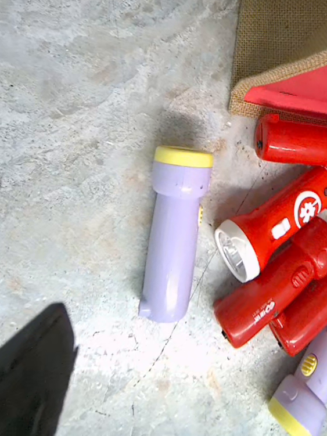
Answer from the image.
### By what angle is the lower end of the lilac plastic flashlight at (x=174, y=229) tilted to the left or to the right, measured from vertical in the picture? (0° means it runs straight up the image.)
Left by 6 degrees.

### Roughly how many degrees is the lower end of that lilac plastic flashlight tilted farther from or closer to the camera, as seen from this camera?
Farther by 21 degrees.

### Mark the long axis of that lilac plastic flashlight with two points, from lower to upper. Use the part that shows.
(x=164, y=322) and (x=182, y=147)

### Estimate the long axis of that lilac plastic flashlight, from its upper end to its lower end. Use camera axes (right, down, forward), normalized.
[-0.07, 0.95, 0.32]

